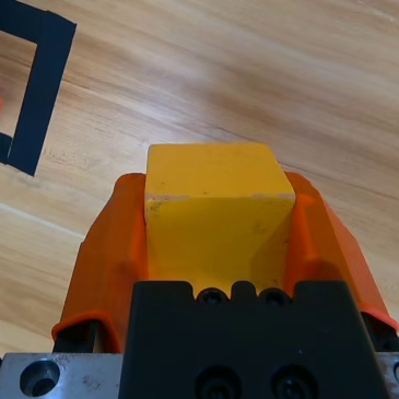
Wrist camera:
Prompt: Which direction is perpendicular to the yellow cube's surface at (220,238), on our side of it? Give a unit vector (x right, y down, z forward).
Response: [0.05, 0.52, -0.85]

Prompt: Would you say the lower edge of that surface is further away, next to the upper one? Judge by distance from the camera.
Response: yes

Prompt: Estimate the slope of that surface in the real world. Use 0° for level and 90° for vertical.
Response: 13°

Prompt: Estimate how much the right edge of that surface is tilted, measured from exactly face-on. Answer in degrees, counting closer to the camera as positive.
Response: -6

